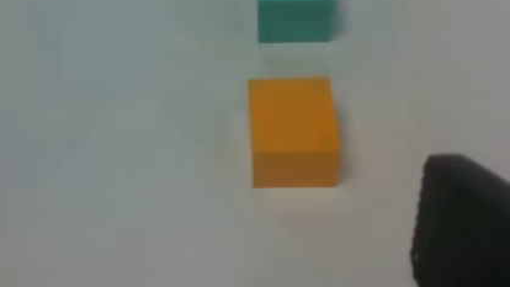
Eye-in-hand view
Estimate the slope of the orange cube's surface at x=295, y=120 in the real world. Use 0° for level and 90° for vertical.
3°
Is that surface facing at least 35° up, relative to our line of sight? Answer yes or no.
no
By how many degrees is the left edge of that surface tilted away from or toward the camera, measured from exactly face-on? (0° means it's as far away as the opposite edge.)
toward by 3°
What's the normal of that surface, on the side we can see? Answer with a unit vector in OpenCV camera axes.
[0.01, -0.42, -0.91]
